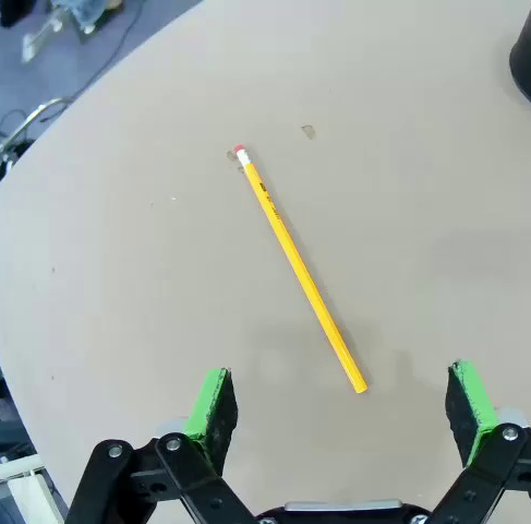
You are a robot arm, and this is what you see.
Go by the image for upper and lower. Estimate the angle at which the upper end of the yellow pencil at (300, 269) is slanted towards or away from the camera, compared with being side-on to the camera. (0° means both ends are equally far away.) 12° away from the camera.
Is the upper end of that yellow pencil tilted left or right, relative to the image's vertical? Left.
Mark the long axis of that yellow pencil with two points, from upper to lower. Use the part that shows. (238, 146) and (363, 391)
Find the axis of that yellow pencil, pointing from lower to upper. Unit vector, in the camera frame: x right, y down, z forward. [-0.43, -0.87, 0.24]
